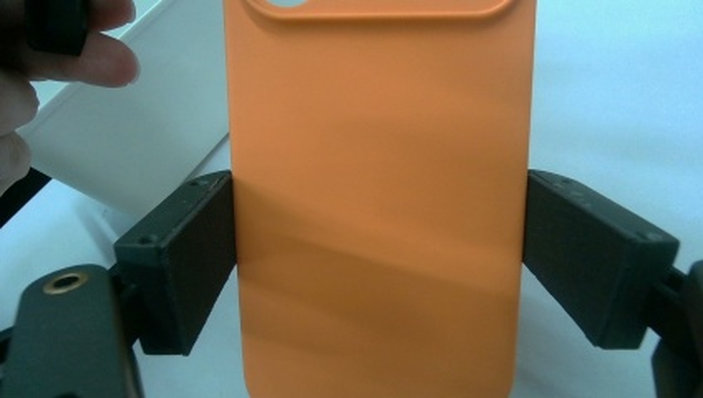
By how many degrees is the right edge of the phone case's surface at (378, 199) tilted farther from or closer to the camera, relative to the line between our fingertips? closer by 5 deg
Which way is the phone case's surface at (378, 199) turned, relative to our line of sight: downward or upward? down
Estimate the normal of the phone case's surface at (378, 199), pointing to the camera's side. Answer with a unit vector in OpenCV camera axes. x=-0.08, y=0.14, z=-0.99
